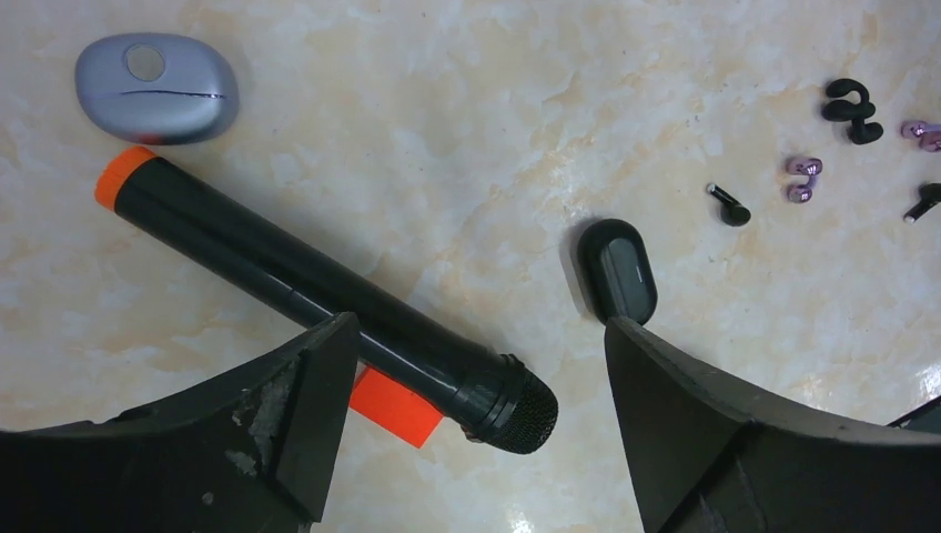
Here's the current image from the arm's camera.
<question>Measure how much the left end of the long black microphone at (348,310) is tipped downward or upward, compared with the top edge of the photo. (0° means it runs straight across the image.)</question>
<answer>upward by 31 deg</answer>
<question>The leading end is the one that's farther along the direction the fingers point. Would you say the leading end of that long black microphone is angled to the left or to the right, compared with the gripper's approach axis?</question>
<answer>to the left</answer>
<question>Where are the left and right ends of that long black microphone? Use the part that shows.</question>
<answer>(110,164) and (550,433)</answer>
